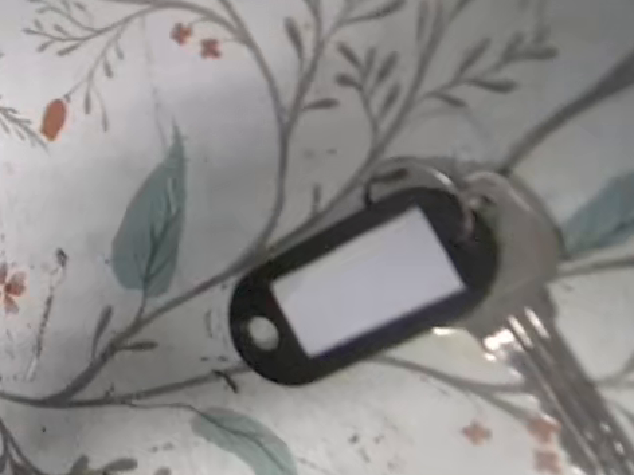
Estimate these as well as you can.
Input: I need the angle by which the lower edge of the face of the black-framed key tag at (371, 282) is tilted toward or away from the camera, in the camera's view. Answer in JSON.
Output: {"direction": "away", "degrees": 11}
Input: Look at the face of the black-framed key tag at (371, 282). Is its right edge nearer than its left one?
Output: Yes.
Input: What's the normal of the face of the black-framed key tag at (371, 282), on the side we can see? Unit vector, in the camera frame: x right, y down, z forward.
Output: [-0.30, 0.15, -0.94]
